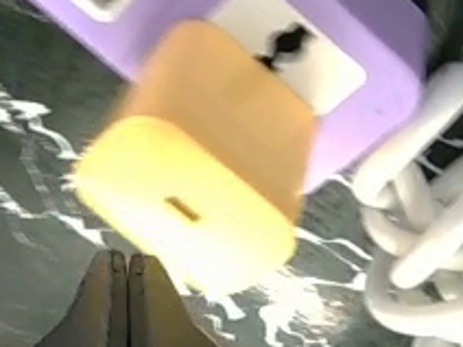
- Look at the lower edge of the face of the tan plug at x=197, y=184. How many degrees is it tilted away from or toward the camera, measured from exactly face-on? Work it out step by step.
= Normal (right, down, forward): (-0.15, 0.53, -0.83)
Result: 33 deg away
